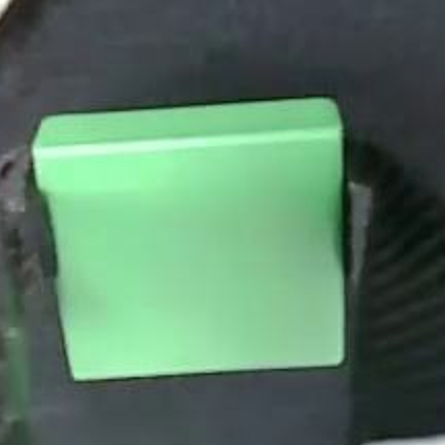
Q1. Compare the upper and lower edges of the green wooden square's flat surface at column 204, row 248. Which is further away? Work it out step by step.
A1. Normal (right, down, forward): (0.00, 0.59, -0.81)
Result: The lower edge

